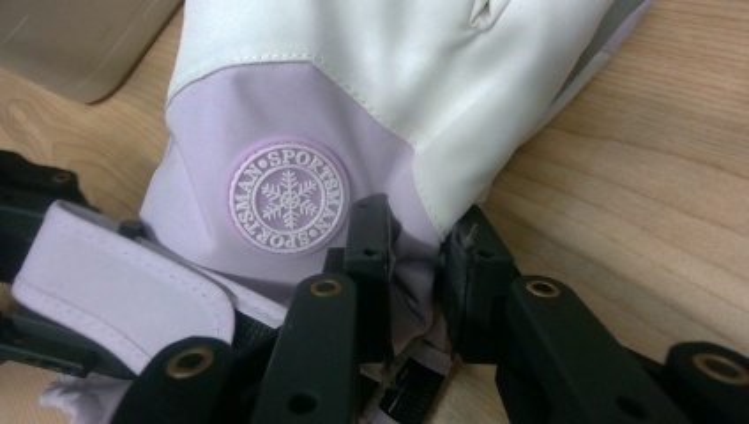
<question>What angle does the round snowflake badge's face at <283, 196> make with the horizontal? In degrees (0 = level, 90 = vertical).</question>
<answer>45°</answer>
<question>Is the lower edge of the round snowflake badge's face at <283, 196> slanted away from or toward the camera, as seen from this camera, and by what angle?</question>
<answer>11° away</answer>
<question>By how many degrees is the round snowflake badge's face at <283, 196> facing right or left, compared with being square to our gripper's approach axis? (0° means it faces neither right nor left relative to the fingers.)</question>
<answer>8° right</answer>
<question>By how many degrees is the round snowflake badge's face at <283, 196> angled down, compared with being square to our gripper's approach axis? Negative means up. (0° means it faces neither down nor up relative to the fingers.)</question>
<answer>-4</answer>
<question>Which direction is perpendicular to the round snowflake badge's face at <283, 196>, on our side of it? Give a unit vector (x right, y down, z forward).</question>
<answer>x=0.15, y=0.23, z=-0.96</answer>
